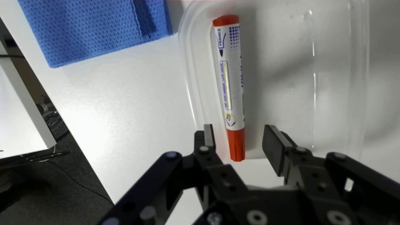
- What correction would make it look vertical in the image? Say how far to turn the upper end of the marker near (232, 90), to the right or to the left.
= turn it to the right by 5 deg
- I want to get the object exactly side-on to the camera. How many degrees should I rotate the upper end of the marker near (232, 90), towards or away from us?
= turn it away from us by 20 deg
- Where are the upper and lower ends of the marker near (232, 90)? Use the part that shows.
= (225, 15) and (238, 161)
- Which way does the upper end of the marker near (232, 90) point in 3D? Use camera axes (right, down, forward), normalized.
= [-0.14, -0.91, -0.39]
